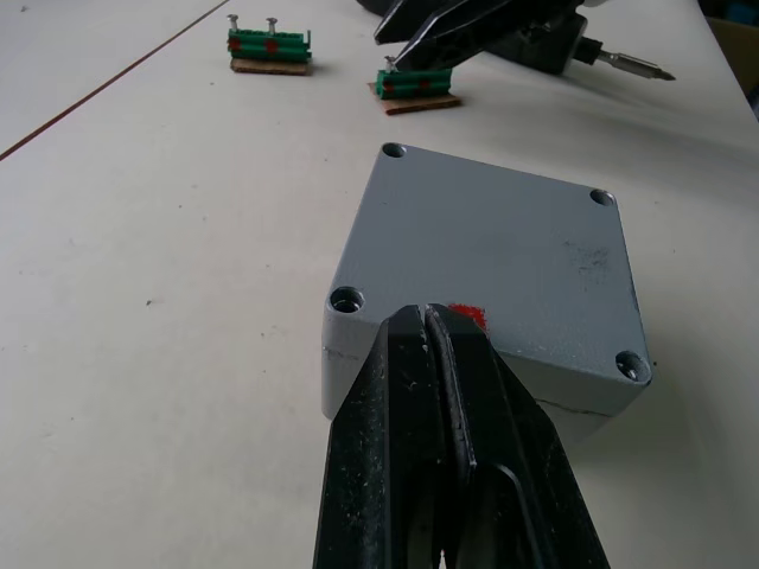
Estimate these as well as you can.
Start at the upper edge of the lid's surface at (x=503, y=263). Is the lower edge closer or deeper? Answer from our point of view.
closer
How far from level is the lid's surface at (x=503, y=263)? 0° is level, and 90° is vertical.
2 degrees
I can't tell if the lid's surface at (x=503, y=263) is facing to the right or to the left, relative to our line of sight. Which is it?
right
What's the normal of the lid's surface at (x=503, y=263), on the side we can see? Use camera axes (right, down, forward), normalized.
[0.11, -0.65, -0.75]
